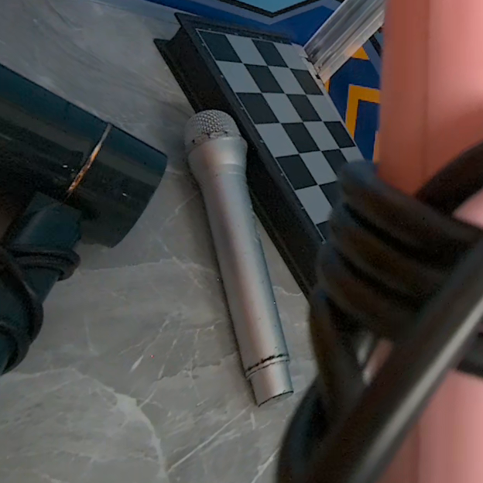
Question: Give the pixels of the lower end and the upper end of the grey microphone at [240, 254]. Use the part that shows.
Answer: [276, 398] and [205, 110]

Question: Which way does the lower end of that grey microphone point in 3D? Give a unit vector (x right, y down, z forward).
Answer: x=0.24, y=0.89, z=-0.39

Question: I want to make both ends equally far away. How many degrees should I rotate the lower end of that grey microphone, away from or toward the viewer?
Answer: Turn it away from the viewer by 23°

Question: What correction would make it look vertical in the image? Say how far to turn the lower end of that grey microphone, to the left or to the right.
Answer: Turn it left by 14°

